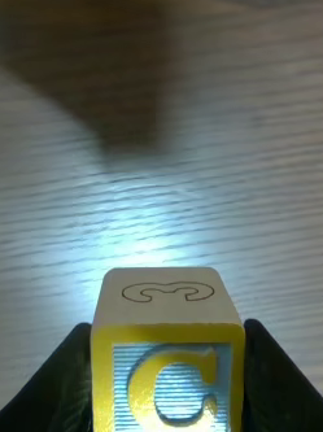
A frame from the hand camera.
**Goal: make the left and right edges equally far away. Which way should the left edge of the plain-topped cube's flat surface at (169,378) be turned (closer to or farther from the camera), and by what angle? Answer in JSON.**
{"turn": "farther", "degrees": 5}

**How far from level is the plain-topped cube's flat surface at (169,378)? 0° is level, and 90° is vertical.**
17°.

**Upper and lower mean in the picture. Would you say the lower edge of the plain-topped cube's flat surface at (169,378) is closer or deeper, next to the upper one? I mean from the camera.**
Deeper.

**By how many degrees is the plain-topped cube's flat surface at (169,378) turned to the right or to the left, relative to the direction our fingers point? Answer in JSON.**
{"direction": "right", "degrees": 3}

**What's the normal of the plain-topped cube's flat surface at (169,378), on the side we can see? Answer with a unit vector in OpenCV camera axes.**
x=0.06, y=0.17, z=-0.98

